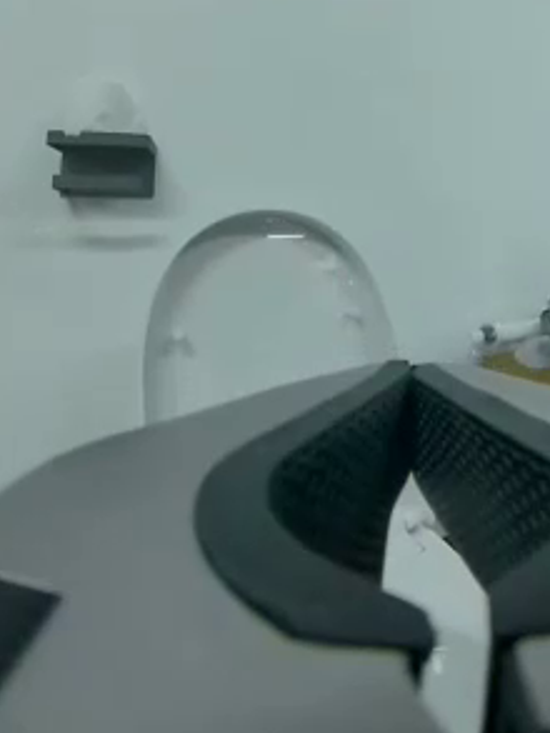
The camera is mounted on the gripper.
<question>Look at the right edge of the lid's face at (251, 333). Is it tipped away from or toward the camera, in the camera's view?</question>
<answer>Away</answer>
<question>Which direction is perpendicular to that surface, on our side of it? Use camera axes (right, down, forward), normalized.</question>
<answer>(0.23, 0.11, -0.97)</answer>
